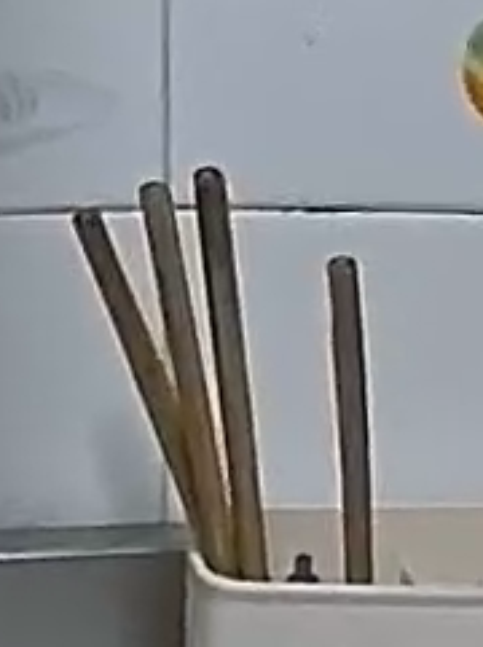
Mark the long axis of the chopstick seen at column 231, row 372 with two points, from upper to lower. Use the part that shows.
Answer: column 207, row 167 and column 252, row 579
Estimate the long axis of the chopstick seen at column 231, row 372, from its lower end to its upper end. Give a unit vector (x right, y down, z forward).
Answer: [-0.10, -0.95, -0.30]
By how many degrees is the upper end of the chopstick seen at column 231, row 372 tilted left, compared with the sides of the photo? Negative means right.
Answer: 6
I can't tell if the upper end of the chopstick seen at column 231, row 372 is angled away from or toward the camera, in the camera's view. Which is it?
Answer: toward
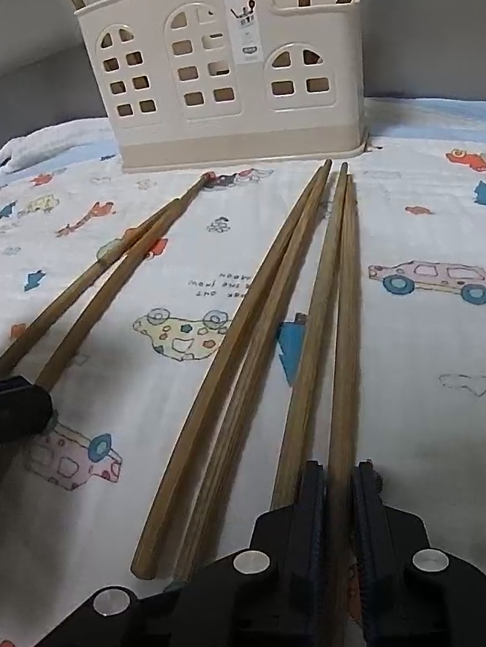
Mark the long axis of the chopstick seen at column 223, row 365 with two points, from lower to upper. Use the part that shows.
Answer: column 137, row 577 and column 325, row 159
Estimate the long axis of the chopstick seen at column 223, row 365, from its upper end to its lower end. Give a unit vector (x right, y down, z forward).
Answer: [-0.32, 0.69, -0.65]
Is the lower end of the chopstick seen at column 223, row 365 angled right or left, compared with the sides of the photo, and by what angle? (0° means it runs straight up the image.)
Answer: 24 deg left
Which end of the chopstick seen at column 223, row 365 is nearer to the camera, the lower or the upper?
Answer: lower
